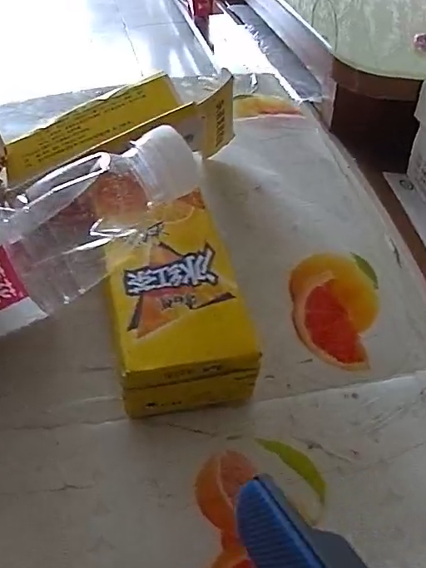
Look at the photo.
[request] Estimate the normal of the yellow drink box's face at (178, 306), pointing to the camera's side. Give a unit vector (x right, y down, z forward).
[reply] (0.07, -0.66, -0.75)
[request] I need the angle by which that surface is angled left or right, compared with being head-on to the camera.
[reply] right by 1°
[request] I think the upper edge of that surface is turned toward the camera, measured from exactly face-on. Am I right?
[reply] no
